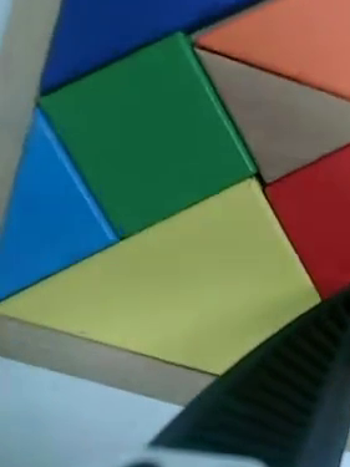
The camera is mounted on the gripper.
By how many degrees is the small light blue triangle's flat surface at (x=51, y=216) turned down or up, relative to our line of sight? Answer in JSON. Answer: {"direction": "down", "degrees": 12}
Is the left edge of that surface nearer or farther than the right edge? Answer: farther
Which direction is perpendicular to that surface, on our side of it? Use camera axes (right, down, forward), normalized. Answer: (-0.32, 0.22, -0.92)
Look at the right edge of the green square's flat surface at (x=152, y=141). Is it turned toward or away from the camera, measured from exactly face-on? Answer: toward
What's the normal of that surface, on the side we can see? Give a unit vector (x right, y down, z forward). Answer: (-0.30, 0.23, -0.93)
